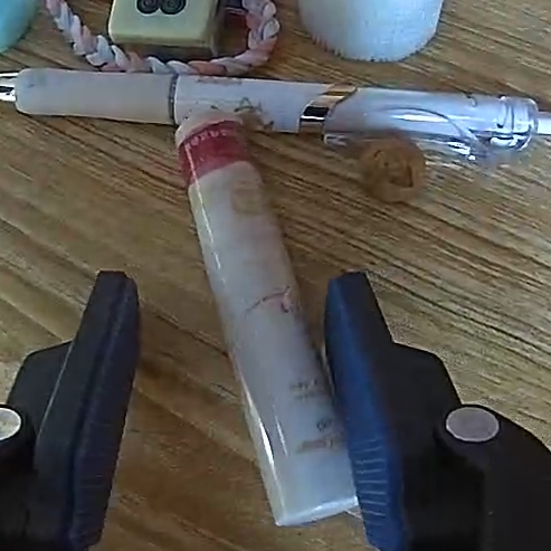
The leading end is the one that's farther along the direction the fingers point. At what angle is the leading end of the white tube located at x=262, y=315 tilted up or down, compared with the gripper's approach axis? 35° up
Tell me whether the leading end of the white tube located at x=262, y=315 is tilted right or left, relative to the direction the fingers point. left
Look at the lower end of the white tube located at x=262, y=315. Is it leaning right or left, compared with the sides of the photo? right
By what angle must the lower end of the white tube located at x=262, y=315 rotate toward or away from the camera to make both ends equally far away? turn it 26° away from the camera
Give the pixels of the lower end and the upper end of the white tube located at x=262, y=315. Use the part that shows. x=318, y=521 and x=206, y=108
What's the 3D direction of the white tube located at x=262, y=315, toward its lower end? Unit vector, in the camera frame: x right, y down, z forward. x=0.25, y=0.86, z=-0.44
